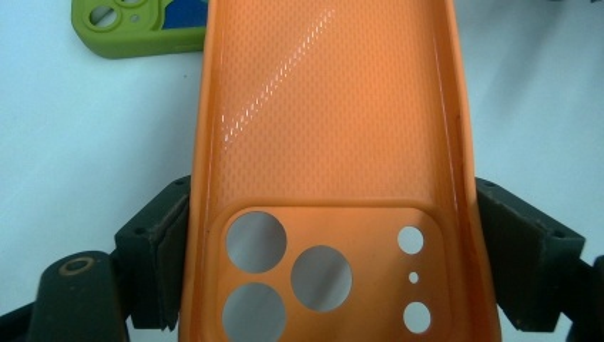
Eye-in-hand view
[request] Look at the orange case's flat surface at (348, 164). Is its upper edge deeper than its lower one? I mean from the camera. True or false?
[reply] true
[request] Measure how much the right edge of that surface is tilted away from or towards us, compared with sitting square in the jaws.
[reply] 2° away
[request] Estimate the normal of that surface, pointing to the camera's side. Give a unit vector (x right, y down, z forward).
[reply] x=0.03, y=-0.22, z=-0.98
